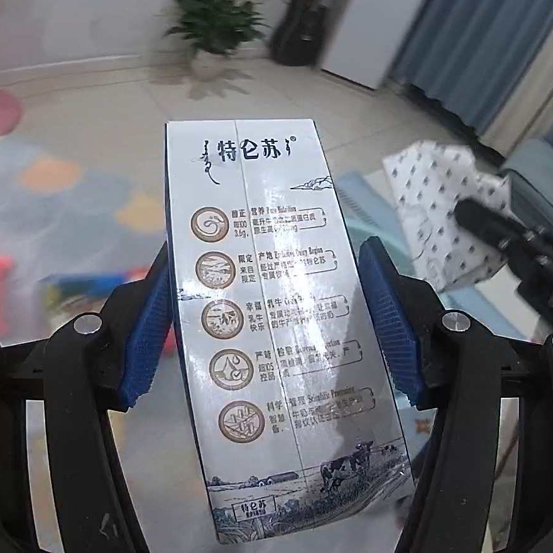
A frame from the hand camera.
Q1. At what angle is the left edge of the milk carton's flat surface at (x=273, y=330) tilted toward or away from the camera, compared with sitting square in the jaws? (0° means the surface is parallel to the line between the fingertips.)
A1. 12 degrees toward the camera

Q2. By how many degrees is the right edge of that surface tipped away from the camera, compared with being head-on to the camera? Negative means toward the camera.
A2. 12

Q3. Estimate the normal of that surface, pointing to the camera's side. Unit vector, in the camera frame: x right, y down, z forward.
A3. (0.22, -0.26, -0.94)

